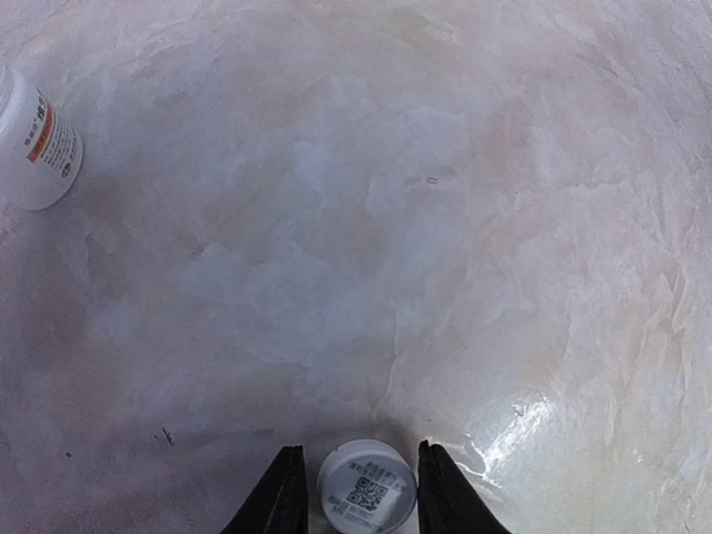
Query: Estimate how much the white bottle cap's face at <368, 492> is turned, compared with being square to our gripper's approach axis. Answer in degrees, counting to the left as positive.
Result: -4
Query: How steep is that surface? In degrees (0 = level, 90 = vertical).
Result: 5°
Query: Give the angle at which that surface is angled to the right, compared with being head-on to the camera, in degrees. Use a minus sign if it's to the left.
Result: 4
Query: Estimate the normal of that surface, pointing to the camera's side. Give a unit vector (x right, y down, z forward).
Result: x=0.04, y=-0.23, z=-0.97
